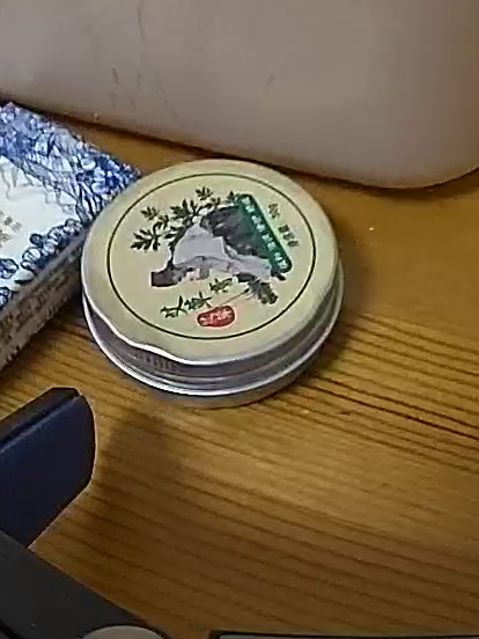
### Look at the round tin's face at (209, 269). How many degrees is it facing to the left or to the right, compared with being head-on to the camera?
left by 5°

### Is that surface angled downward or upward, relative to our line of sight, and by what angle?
up by 38°

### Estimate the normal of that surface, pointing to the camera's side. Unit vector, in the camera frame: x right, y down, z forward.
(-0.05, -0.56, -0.83)

